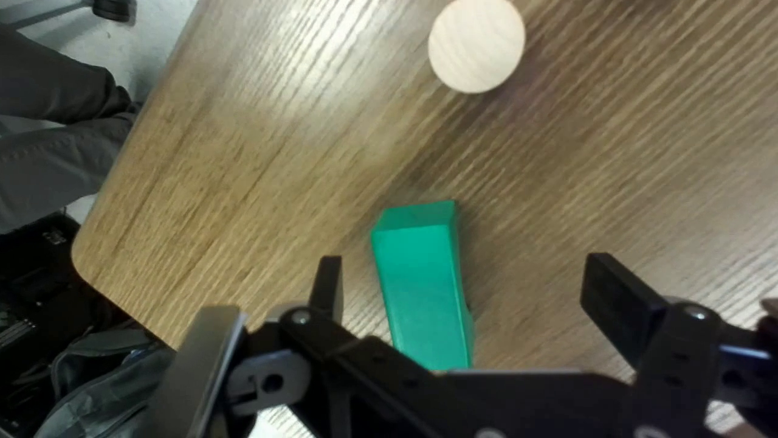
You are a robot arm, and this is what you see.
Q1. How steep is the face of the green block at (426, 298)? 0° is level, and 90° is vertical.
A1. 1°

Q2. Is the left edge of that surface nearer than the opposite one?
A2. no

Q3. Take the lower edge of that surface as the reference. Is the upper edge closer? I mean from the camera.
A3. yes

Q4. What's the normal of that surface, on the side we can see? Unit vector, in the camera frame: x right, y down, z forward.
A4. (-0.21, 0.31, -0.93)

